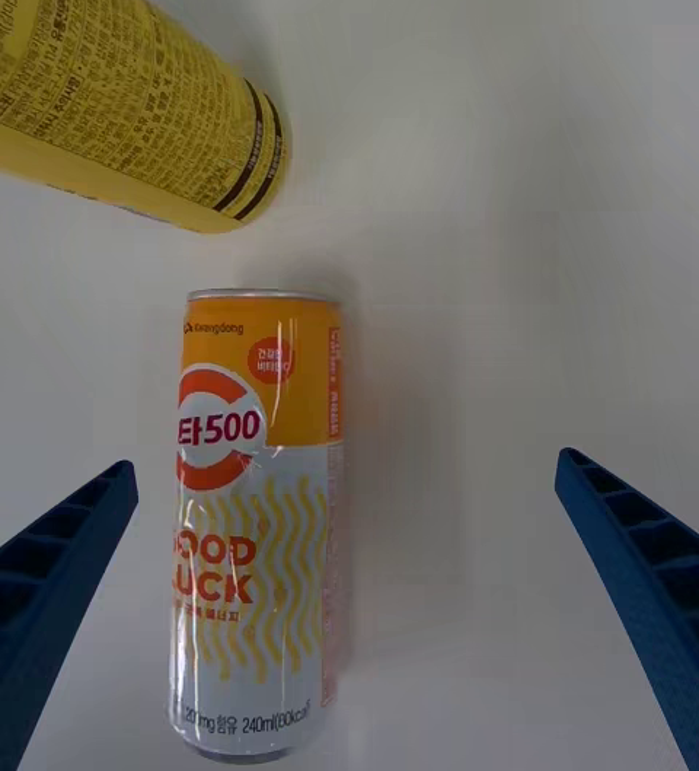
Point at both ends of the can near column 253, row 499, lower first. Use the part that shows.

column 260, row 761 and column 248, row 290

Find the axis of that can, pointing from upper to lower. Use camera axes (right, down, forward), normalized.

[0.04, 1.00, 0.05]

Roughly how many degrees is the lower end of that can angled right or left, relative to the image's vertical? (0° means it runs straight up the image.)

right by 1 degree

